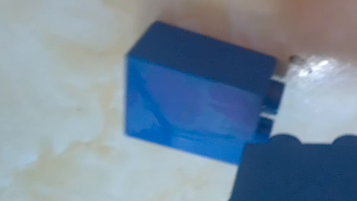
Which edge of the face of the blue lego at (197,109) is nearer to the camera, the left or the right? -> Right
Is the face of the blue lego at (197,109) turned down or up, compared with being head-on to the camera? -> Down
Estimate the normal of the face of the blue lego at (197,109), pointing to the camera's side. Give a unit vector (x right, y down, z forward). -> (-0.37, 0.69, -0.63)
